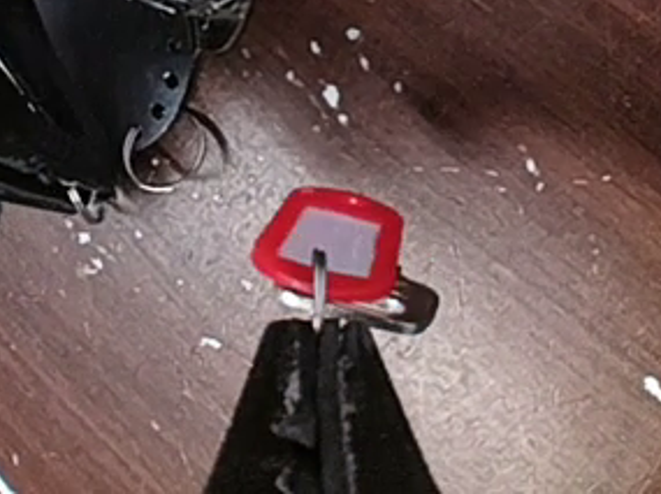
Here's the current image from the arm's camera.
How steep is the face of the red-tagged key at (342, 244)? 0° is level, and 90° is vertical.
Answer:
54 degrees.
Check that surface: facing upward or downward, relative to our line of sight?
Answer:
Up.
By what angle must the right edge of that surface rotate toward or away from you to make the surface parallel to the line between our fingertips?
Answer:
Turn it toward me by 4 degrees.
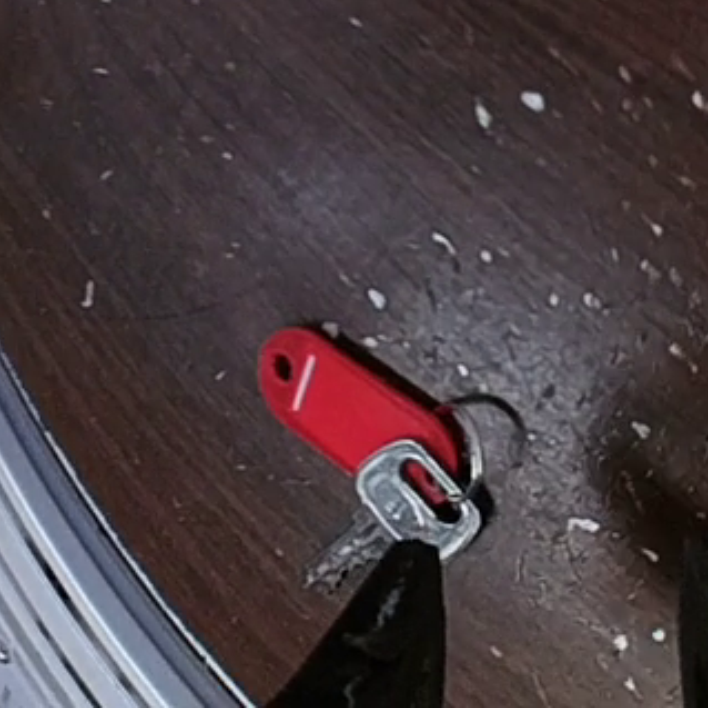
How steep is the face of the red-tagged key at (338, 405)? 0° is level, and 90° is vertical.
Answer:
3 degrees.
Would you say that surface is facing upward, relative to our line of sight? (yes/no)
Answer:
No.
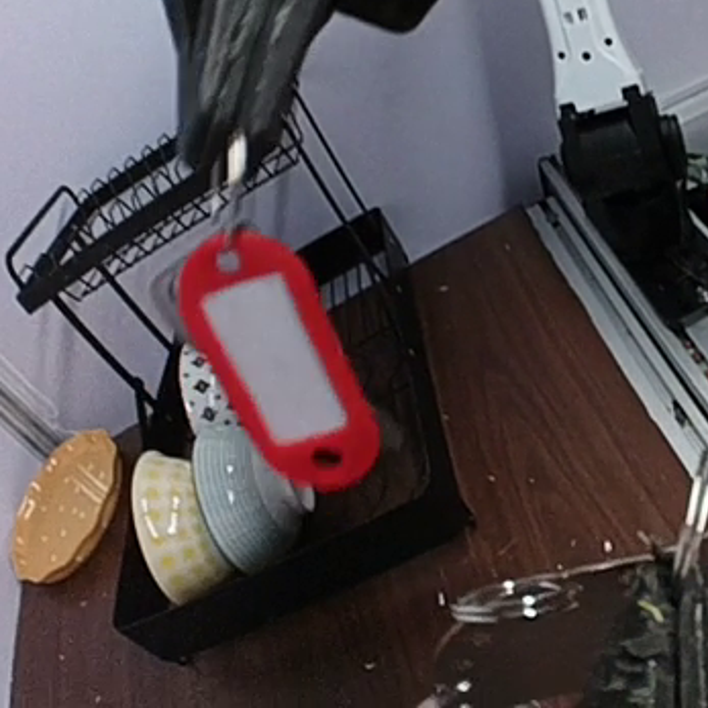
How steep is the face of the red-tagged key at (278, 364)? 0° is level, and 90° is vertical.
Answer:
87 degrees.
